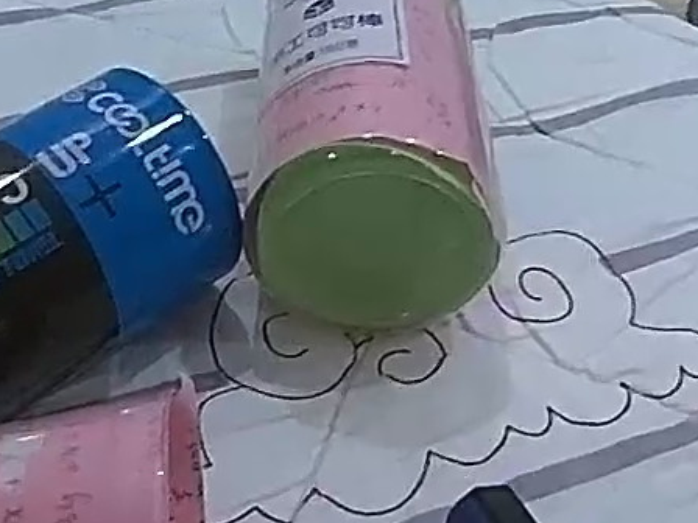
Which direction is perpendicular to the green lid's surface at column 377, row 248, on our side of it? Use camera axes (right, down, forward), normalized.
x=0.02, y=0.68, z=-0.73
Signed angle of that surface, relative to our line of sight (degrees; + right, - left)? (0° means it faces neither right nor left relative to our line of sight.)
3
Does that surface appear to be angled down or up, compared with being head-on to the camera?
Down
